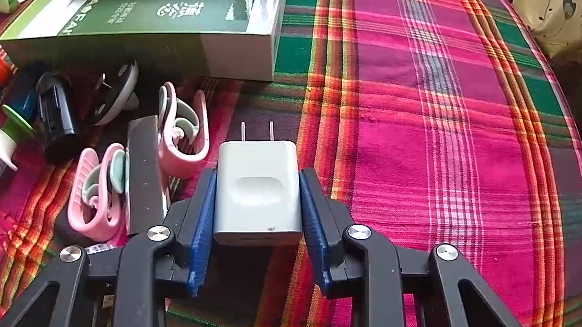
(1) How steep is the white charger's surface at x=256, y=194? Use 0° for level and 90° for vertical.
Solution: 3°
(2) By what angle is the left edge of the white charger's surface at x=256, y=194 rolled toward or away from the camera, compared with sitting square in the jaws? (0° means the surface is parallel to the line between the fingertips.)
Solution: 2° away
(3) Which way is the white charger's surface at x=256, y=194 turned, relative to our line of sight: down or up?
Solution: up
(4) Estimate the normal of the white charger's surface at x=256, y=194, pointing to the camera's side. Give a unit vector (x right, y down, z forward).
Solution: [0.08, -0.46, -0.89]
